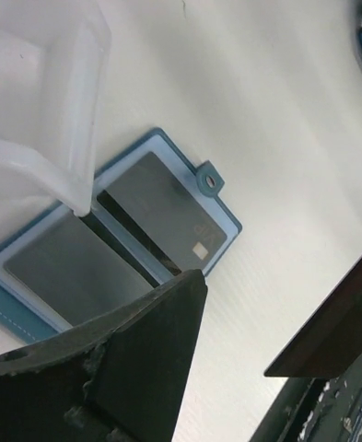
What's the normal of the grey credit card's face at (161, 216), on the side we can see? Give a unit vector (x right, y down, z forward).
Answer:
(0.51, -0.19, -0.84)
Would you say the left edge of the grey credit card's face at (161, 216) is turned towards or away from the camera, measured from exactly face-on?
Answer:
Towards.
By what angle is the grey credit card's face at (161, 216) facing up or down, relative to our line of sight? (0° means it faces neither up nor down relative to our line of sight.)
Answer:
Up by 13 deg.
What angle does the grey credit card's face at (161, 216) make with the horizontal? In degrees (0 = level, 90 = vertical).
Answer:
1 deg.
